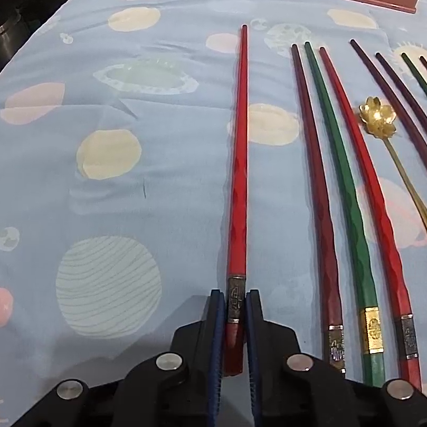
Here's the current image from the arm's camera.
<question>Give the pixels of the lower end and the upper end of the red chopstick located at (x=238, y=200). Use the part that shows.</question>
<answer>(x=232, y=375) and (x=244, y=25)</answer>
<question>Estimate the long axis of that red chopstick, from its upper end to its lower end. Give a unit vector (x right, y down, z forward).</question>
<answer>[-0.07, 0.87, -0.49]</answer>
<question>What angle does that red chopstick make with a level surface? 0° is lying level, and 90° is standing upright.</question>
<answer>0 deg</answer>
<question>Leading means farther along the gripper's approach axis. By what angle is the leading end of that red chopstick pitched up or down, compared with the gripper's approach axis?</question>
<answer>45 deg up</answer>
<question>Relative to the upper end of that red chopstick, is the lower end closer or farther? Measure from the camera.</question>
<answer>closer</answer>
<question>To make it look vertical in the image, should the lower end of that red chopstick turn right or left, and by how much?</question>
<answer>turn it 2 deg right</answer>
